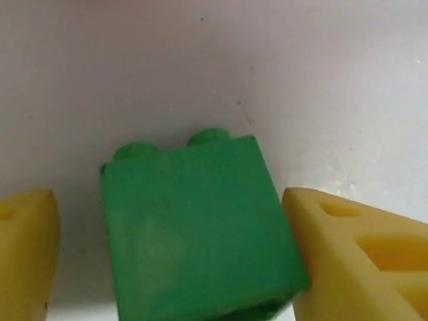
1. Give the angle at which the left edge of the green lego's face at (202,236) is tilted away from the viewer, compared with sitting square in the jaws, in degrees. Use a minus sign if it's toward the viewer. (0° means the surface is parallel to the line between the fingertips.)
-2
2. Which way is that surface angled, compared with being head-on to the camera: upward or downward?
upward
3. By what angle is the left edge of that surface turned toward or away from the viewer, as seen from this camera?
5 degrees toward the viewer
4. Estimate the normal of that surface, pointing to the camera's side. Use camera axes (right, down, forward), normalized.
(0.10, -0.41, -0.90)
